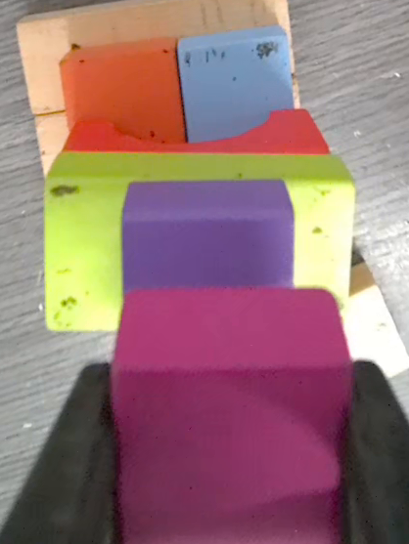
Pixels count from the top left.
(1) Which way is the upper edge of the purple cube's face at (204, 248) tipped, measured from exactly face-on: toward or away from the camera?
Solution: toward
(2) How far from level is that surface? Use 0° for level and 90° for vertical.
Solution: 2°
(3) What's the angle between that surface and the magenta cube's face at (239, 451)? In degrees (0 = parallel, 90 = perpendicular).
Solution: 3°
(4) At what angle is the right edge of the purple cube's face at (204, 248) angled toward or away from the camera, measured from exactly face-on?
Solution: away by 1°
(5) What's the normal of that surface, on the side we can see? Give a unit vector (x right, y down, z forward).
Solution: (0.02, 0.45, -0.89)
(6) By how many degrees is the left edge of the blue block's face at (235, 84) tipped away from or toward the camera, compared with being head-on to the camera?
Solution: toward by 5°
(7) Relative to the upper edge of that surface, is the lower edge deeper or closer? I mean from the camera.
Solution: deeper
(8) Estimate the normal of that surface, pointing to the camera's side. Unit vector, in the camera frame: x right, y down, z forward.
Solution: (0.04, 0.43, -0.90)
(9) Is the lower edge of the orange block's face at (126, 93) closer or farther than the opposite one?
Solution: farther
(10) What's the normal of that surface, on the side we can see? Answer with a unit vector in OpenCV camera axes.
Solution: (0.05, 0.45, -0.89)
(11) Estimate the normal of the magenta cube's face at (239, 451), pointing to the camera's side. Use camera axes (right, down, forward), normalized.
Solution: (-0.02, 0.46, -0.89)
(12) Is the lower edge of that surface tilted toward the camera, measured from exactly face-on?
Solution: nope
